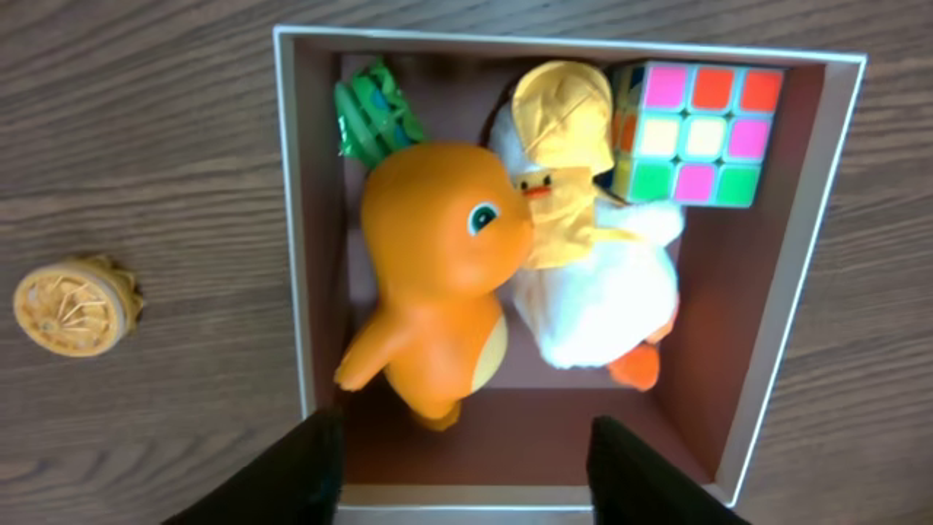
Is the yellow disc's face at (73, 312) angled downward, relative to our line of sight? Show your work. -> Normal (right, down, forward): [0.07, 0.31, -0.95]
Result: yes
